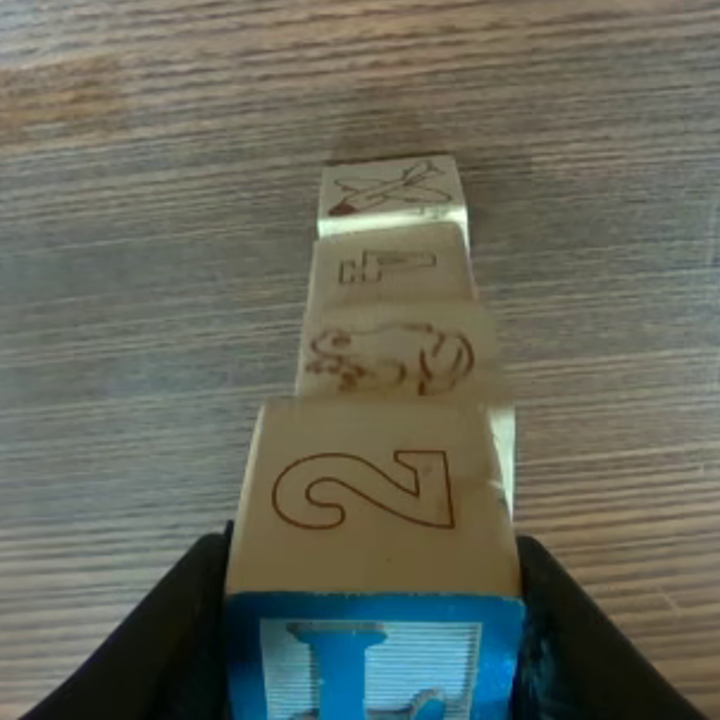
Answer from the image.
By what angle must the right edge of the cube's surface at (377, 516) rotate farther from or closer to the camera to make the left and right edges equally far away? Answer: turn it closer to the camera by 3 degrees
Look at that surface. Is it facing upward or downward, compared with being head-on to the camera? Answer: up
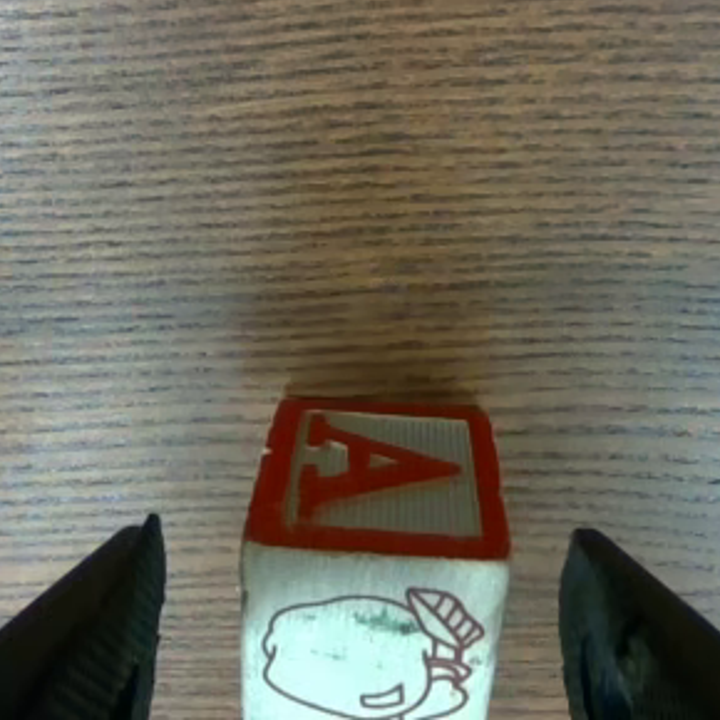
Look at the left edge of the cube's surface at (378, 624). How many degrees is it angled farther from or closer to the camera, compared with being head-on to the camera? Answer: farther by 4 degrees
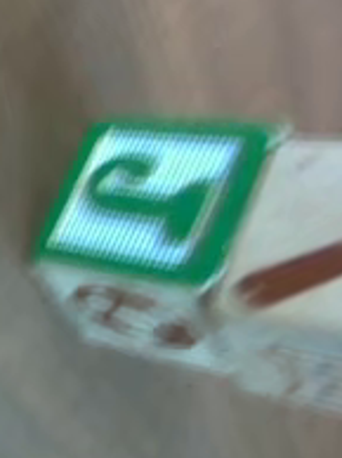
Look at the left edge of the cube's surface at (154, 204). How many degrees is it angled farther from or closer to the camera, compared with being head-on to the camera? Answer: farther by 16 degrees
